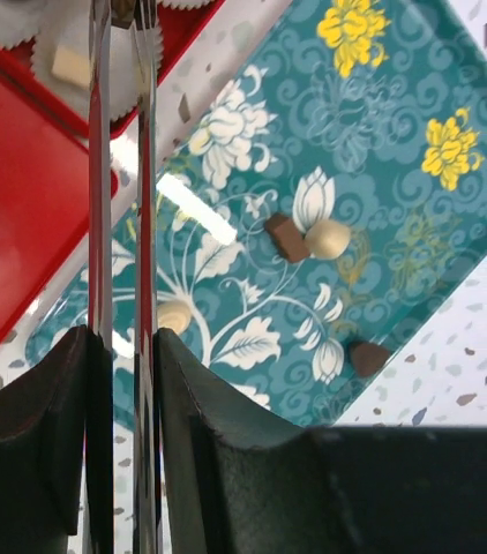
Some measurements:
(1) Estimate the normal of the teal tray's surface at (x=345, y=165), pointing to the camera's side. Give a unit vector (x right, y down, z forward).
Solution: x=0.43, y=0.28, z=-0.86
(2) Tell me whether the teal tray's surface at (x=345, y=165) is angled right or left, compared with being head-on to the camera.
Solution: Right
